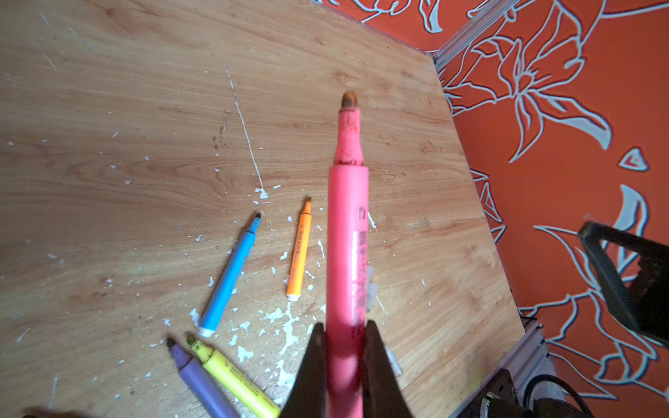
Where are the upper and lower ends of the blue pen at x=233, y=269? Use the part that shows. x=259, y=213 and x=203, y=336
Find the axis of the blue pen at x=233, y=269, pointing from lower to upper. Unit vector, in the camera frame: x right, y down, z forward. x=0.27, y=-0.85, z=0.45
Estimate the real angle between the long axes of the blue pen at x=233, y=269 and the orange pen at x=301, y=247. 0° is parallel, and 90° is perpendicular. 10 degrees
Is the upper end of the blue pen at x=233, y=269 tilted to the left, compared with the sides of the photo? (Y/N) N
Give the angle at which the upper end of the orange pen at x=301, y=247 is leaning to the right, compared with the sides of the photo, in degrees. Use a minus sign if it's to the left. 9
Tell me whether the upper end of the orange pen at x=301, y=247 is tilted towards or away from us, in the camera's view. away
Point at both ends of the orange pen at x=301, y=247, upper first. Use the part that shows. x=309, y=196 and x=292, y=301
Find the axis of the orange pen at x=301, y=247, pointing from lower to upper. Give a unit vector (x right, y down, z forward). x=0.11, y=-0.92, z=0.37
